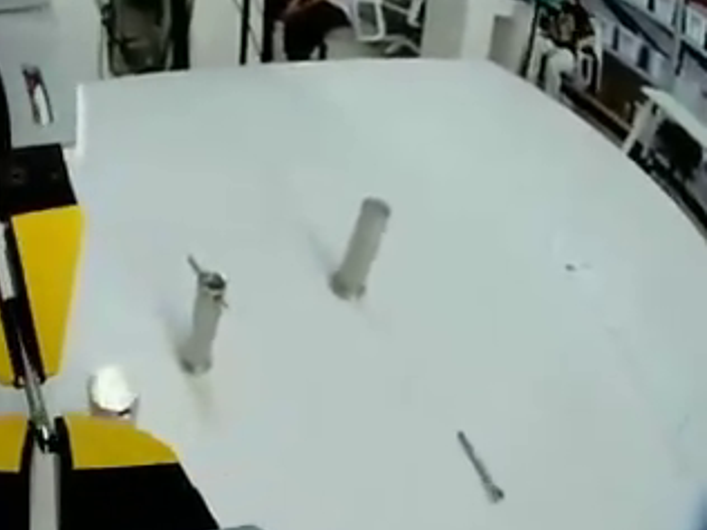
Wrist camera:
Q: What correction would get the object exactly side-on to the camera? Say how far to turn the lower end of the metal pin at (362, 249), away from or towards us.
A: turn it towards us by 34°
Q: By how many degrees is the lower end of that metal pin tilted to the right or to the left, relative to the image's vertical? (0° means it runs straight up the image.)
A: left by 21°
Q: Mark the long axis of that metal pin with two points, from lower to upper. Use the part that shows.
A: (342, 298) and (379, 199)
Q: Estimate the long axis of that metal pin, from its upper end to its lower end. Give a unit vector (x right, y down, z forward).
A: [-0.31, 0.75, 0.59]
